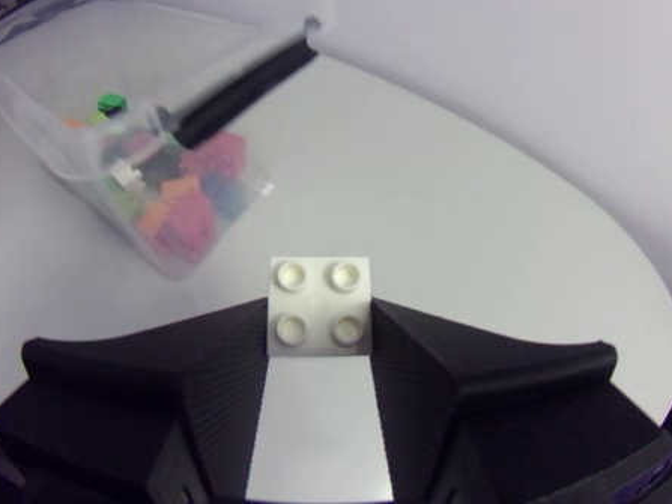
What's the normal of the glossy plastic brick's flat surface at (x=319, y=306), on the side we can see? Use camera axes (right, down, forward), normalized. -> (0.06, -0.21, -0.98)
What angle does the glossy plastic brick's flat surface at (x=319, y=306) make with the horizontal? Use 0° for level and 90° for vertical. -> 19 deg
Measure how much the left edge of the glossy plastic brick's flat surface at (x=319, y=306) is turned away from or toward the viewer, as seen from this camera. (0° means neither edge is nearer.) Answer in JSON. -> {"direction": "toward", "degrees": 1}
